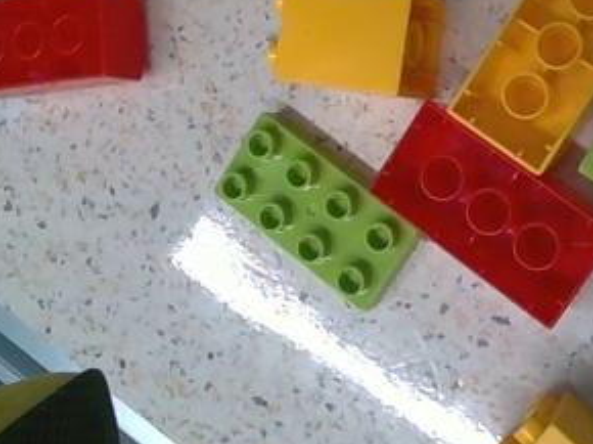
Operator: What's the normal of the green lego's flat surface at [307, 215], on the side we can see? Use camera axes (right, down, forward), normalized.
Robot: (-0.42, 0.03, -0.91)
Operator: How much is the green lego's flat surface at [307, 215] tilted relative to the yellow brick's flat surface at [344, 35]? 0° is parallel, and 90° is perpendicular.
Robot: 3 degrees
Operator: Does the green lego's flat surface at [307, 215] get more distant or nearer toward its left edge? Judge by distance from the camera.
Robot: more distant
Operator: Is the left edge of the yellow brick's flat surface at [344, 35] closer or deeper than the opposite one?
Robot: deeper
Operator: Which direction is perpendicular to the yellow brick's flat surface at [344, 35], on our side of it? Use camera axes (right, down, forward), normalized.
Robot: (-0.46, 0.06, -0.88)
